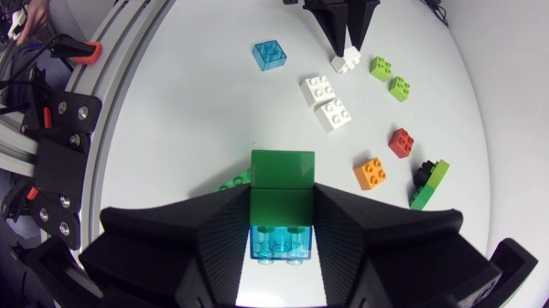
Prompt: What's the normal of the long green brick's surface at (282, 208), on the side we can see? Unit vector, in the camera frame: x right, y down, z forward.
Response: (-0.02, -0.09, -1.00)

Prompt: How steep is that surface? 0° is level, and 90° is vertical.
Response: 16°

